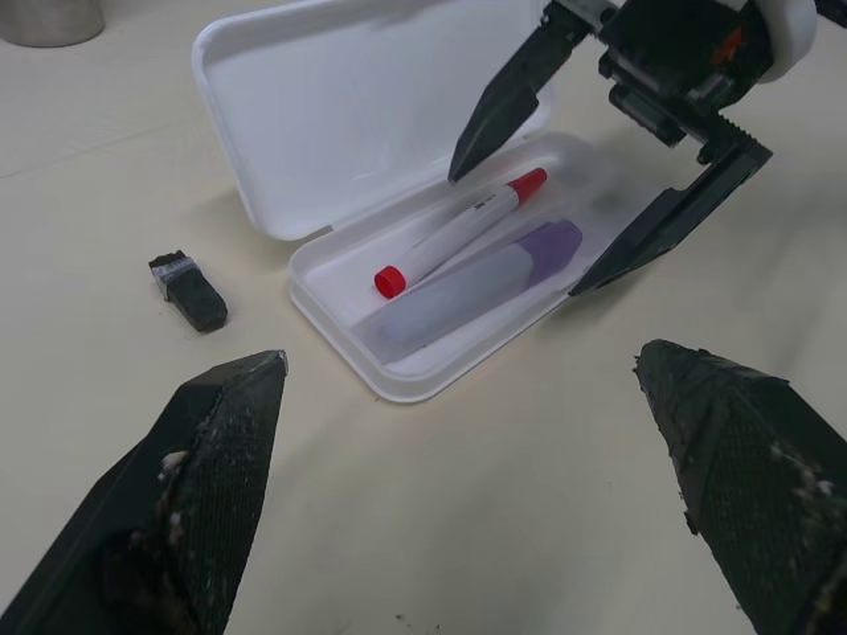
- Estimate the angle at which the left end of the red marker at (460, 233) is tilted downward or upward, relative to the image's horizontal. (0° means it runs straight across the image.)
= Downward by 36°.
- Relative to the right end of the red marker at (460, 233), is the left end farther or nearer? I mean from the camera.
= Nearer.
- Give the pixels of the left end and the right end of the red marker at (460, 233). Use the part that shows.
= (379, 291) and (545, 172)
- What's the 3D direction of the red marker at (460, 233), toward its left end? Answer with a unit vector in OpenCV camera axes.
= [-0.68, 0.55, -0.48]
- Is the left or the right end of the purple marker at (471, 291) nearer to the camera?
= The left end.
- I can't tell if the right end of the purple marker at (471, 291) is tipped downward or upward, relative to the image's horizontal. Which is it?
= Upward.
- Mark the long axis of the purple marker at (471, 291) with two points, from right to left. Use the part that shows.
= (580, 233) and (365, 347)
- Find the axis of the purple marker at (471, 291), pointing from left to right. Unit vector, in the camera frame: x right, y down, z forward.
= [0.85, -0.46, 0.25]
